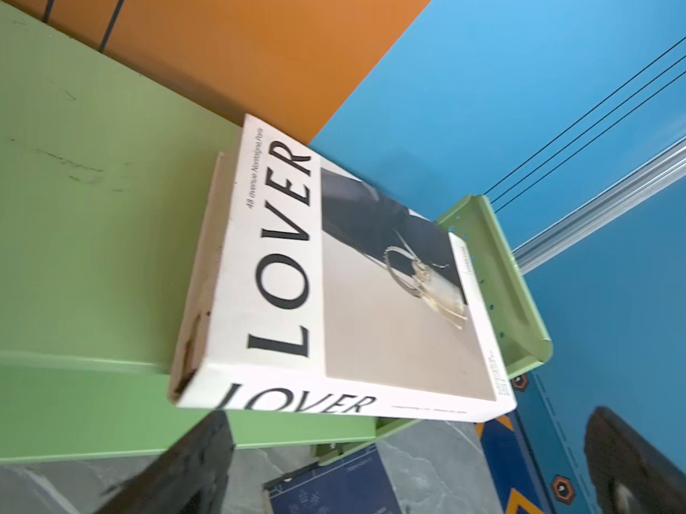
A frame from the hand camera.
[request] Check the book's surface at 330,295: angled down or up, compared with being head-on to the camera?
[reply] Up
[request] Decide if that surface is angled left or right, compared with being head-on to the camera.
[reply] Right
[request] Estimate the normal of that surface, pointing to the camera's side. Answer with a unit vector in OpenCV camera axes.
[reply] (0.60, -0.50, -0.62)
